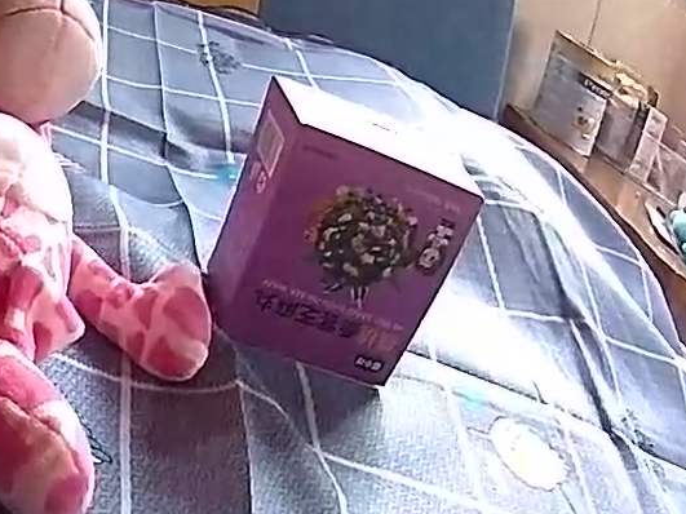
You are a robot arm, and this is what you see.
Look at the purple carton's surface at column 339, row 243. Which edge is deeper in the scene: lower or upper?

the lower edge

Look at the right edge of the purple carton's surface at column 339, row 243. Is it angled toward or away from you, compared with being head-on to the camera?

away from me

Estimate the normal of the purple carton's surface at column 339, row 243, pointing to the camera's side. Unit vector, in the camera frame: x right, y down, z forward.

x=0.22, y=0.52, z=-0.82

